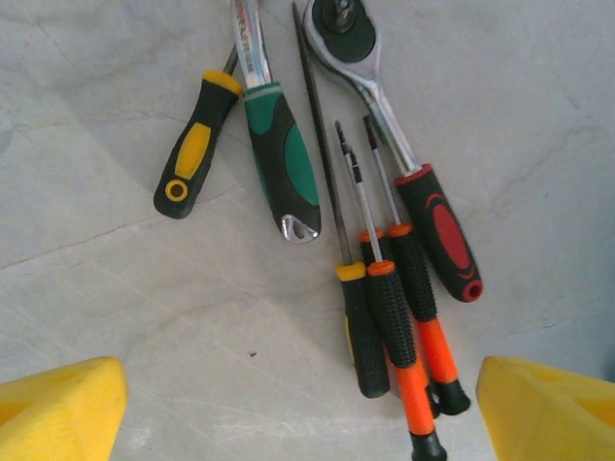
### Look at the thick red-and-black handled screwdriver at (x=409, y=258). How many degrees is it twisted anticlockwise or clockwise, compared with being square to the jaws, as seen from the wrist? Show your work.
Ends: upper (x=365, y=116); lower (x=456, y=414)
Axis, lower to upper (right, down, forward): [-0.30, -0.95, -0.04]
Fingers: [-0.02, -0.43, 0.90]
Result: Anticlockwise by 19°.

